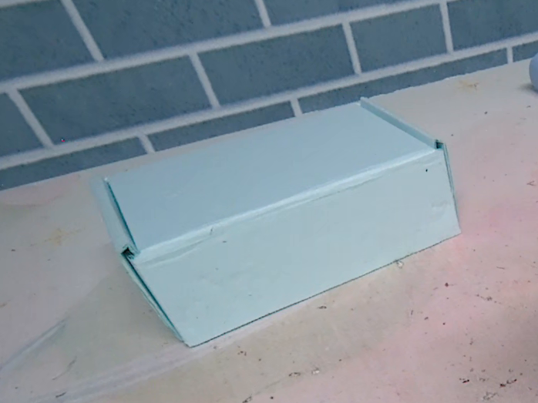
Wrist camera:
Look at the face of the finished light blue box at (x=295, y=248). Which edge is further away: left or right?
right

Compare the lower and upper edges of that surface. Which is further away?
lower

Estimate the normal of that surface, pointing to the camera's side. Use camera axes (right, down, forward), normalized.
[0.21, 0.19, -0.96]

